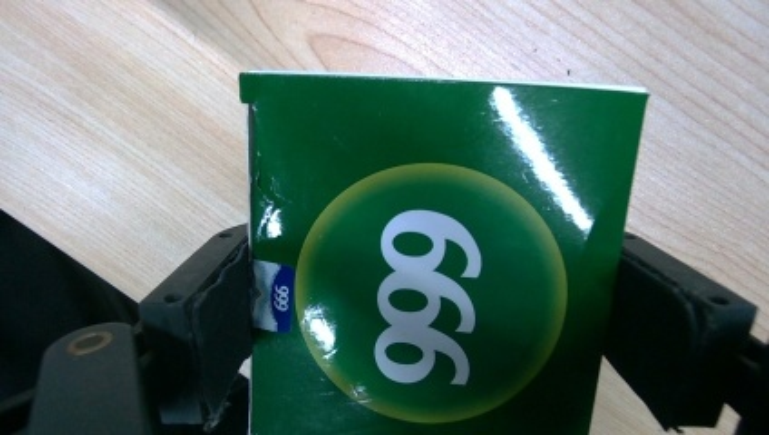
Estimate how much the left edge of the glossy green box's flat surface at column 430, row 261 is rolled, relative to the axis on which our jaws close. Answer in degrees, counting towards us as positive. -5
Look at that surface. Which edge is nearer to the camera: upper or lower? Upper.
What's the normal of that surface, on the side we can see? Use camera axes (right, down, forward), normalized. x=-0.08, y=0.19, z=-0.98
